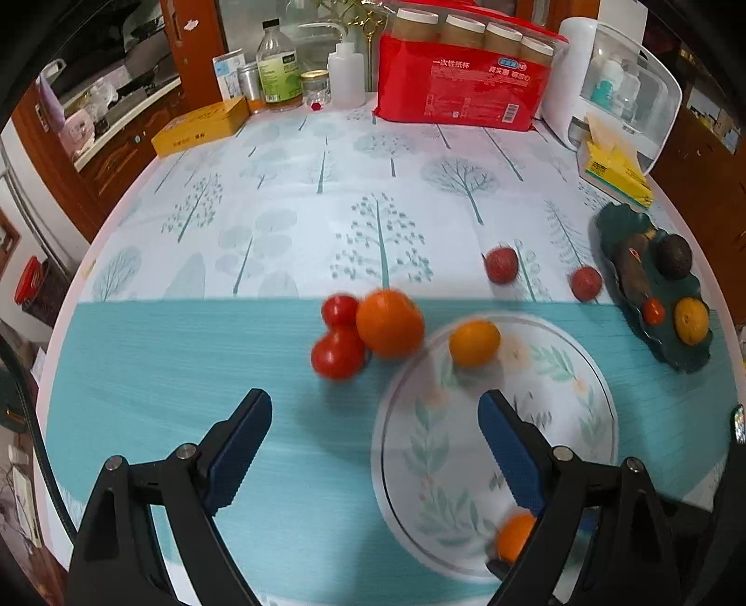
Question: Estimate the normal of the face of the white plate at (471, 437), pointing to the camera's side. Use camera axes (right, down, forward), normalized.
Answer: [-0.01, -0.51, -0.86]

